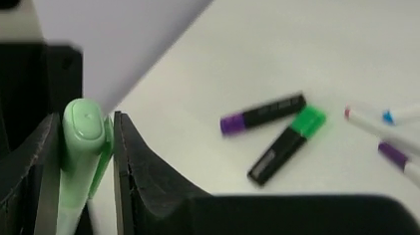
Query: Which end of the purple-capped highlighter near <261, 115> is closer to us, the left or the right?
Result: the right end
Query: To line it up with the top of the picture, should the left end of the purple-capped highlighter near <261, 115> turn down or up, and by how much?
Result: turn it up by 18 degrees
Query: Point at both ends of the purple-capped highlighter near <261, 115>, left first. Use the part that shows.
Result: <220, 128> and <305, 100>
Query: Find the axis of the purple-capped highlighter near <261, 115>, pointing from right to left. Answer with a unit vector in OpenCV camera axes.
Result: [-0.88, 0.33, 0.34]
